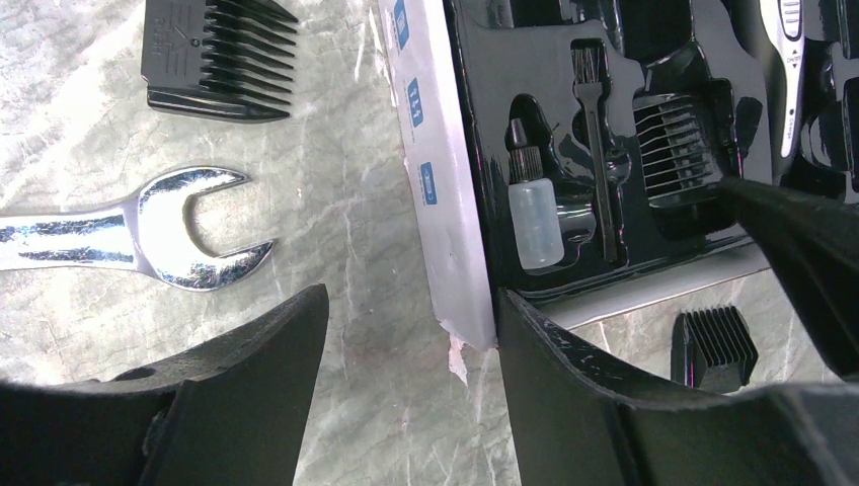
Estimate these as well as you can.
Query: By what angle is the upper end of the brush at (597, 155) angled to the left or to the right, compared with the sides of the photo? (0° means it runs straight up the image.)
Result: 8° to the left
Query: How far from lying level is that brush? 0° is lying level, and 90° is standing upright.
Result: 1°
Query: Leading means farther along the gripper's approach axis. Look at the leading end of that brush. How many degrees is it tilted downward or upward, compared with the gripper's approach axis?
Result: 45° upward
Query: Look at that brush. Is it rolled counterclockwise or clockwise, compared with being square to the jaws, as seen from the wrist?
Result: Counterclockwise
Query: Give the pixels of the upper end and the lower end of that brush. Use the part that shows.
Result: (582, 42) and (612, 261)
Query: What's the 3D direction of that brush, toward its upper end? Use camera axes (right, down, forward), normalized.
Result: (-0.17, -0.98, -0.10)
